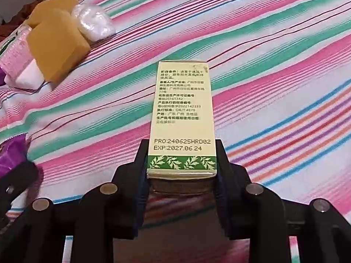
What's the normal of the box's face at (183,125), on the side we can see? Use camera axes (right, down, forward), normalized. (-0.03, -0.48, -0.88)
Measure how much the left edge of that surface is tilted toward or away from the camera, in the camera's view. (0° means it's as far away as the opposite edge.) 0°
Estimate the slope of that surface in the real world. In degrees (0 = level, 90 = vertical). 17°
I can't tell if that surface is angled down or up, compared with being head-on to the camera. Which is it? Up
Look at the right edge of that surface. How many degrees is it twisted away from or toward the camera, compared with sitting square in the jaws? Toward by 1°
